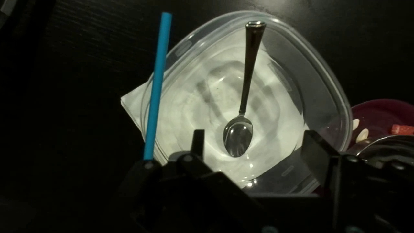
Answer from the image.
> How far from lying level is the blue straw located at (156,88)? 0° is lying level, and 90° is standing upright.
1°
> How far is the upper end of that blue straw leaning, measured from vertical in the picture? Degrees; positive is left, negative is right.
-8
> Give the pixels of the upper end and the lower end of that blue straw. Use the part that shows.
(167,12) and (147,160)
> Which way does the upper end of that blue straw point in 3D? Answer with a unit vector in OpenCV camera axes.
(0.16, -0.97, -0.15)
